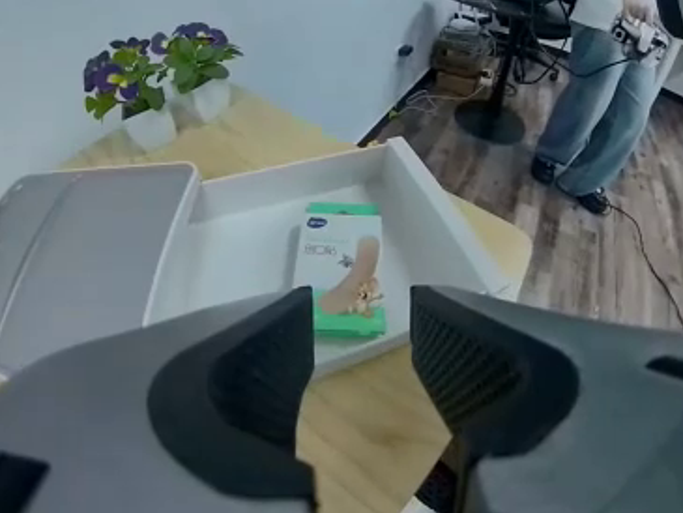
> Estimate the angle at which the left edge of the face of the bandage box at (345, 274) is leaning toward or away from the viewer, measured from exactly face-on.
away by 1 deg
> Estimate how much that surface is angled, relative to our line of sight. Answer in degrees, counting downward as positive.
-23
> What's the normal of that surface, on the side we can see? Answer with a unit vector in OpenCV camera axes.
(-0.02, -0.45, -0.89)
